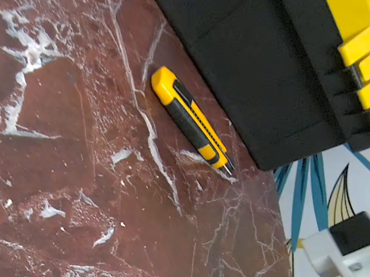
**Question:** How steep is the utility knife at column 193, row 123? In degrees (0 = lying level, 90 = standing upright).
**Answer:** 1°

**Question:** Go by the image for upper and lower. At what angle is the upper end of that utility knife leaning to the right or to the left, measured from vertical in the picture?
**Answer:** 36° left

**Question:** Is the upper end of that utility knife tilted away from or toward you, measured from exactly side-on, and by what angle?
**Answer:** 27° toward

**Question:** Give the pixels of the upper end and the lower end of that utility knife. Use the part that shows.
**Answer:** column 156, row 71 and column 230, row 174

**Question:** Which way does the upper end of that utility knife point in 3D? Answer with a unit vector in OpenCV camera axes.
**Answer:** (-0.57, -0.68, -0.46)

